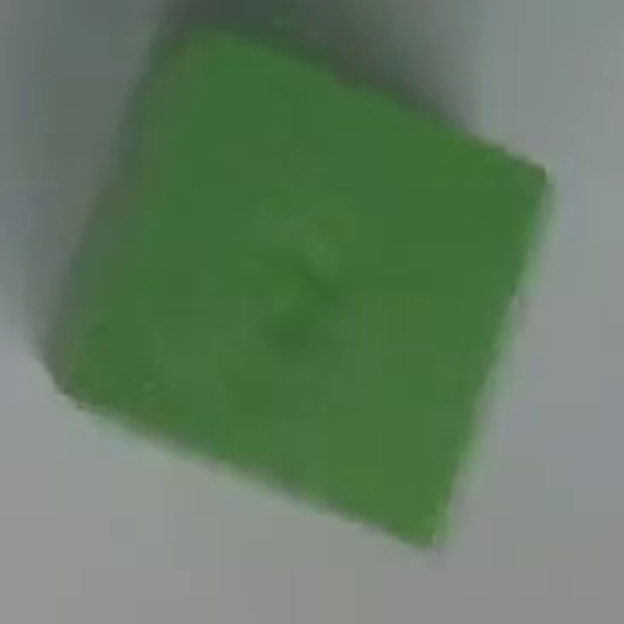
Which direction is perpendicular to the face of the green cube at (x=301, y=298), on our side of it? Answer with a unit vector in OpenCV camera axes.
[0.17, 0.07, -0.98]
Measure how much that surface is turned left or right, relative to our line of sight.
10 degrees right
